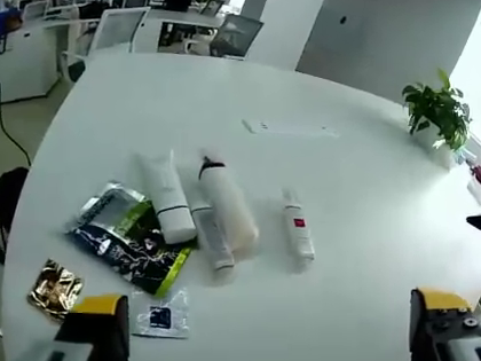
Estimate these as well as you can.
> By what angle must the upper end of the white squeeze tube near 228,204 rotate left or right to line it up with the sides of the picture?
Turn it right by 24°.
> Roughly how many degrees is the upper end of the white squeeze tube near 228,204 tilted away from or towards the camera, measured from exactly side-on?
Away from the camera by 35°.
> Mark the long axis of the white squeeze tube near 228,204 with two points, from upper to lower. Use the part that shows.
207,154 and 250,253
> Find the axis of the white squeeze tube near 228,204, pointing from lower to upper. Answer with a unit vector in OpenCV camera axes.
x=-0.36, y=-0.71, z=0.60
